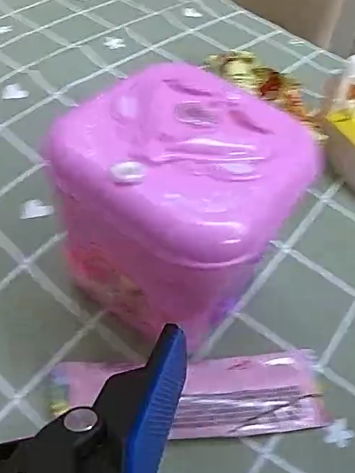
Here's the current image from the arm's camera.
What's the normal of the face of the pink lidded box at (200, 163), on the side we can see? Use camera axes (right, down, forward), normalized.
(0.12, -0.54, -0.83)
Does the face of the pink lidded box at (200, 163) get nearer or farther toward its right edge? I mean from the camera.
Farther
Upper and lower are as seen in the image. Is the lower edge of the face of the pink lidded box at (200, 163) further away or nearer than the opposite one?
Nearer
